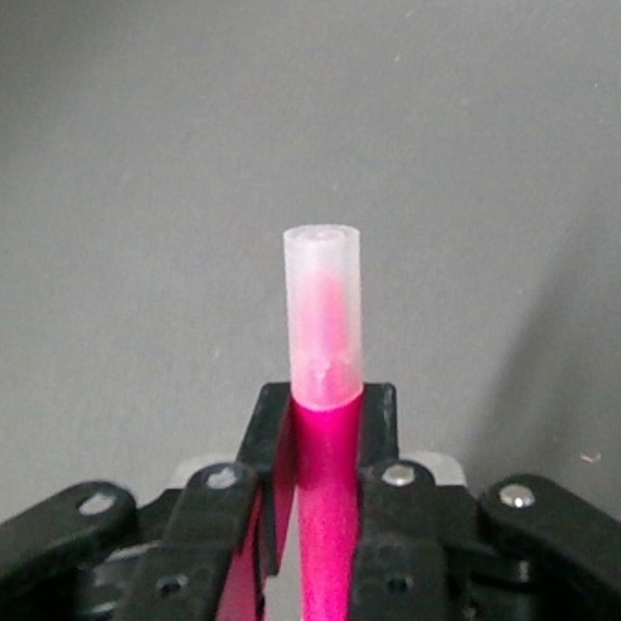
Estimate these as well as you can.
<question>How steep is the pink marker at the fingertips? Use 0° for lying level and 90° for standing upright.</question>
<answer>24 degrees</answer>
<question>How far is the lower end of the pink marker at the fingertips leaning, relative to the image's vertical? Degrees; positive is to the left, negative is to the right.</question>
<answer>0</answer>
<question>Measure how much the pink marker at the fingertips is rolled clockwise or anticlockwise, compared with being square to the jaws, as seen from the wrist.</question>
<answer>2 degrees clockwise</answer>
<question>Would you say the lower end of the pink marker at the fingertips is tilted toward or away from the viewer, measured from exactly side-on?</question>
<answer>Away</answer>
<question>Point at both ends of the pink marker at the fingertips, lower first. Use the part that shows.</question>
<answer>column 327, row 620 and column 326, row 226</answer>
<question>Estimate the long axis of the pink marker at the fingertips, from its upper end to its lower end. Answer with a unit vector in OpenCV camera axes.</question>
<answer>x=0.01, y=0.95, z=0.31</answer>
